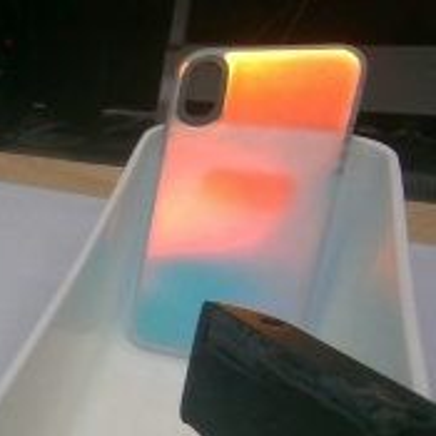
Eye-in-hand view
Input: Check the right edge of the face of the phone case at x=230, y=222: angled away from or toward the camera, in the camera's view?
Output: Away
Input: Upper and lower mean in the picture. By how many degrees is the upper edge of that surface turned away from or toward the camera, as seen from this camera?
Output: 1 degree toward
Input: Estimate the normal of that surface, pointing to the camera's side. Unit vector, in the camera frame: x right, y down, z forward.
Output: x=0.23, y=0.01, z=-0.97
